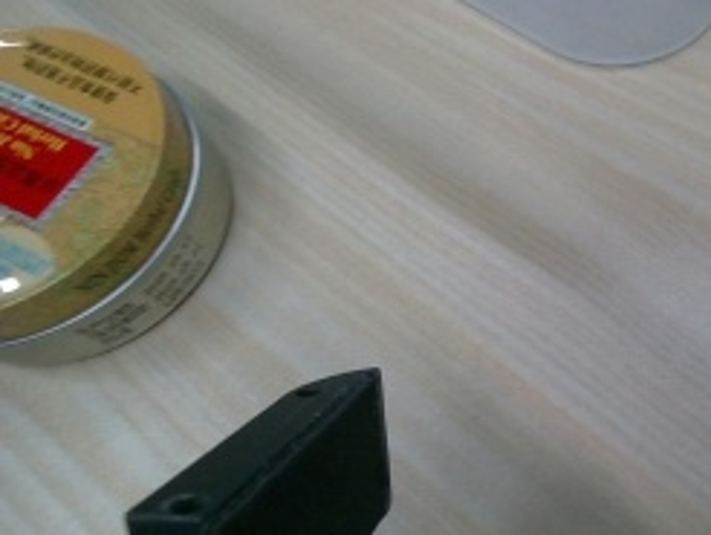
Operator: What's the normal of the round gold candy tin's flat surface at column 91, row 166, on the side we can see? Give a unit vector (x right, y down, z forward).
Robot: [-0.36, -0.45, -0.82]
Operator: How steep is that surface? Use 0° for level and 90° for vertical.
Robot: 1 degree
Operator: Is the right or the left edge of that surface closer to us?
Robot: the right edge
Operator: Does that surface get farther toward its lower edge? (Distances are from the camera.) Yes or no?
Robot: no
